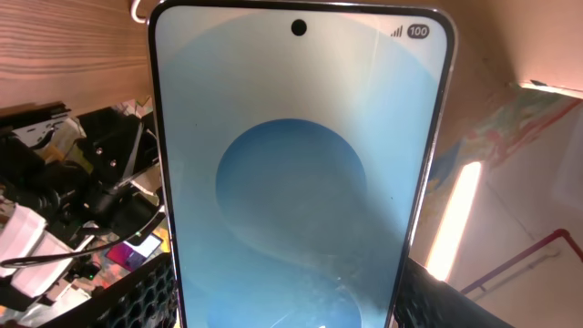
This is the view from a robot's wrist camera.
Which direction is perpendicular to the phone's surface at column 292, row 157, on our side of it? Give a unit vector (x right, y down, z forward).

(-0.03, 0.34, -0.94)

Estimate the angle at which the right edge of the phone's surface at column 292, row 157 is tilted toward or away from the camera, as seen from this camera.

2 degrees toward

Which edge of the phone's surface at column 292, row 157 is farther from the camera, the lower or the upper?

lower

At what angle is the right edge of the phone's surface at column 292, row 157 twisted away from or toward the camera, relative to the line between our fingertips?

2 degrees toward

